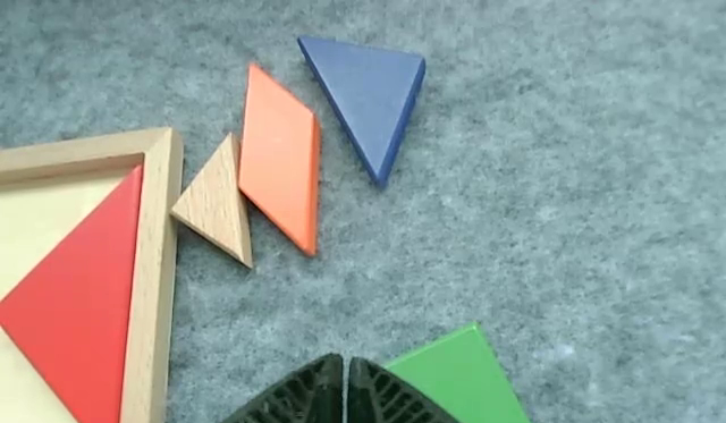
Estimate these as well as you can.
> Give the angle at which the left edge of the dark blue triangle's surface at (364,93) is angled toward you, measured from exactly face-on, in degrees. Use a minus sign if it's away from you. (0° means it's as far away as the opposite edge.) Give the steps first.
Normal (right, down, forward): x=-0.16, y=-0.40, z=-0.90
Result: -11
